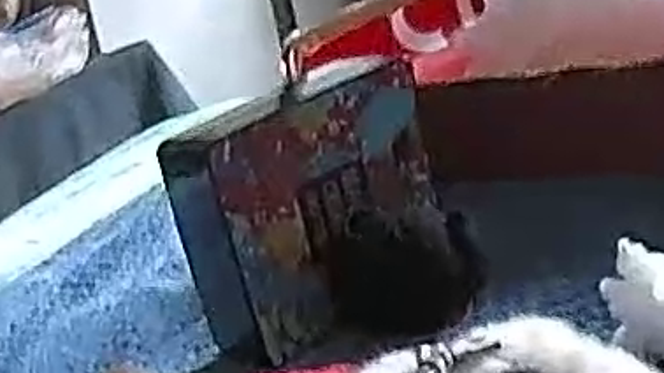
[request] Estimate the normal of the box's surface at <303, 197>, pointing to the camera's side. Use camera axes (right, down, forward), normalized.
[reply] [0.50, 0.07, -0.86]
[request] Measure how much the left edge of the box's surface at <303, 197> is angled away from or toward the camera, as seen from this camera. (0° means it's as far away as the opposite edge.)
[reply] 29° toward
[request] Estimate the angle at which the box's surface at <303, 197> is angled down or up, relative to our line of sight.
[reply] 5° down
